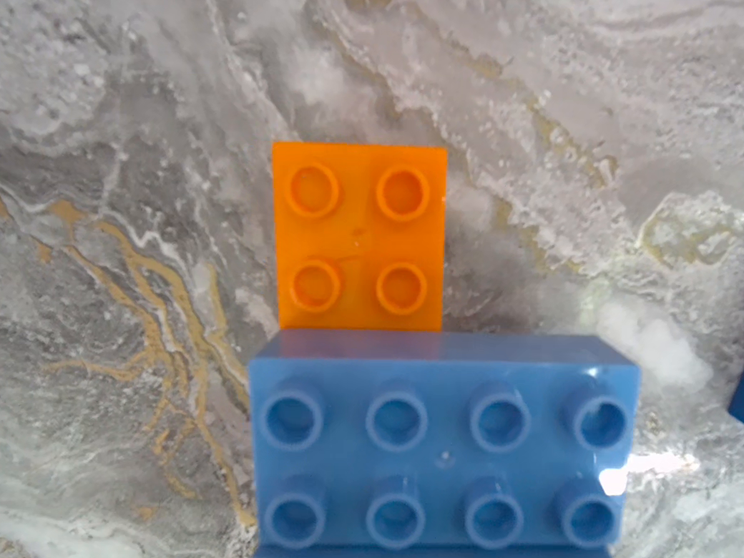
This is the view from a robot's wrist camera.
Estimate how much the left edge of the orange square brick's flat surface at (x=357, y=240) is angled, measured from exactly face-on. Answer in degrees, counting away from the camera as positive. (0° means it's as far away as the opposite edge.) 5
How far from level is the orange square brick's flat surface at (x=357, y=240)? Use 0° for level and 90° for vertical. 2°
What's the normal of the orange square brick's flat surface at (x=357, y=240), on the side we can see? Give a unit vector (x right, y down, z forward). x=-0.06, y=0.13, z=-0.99
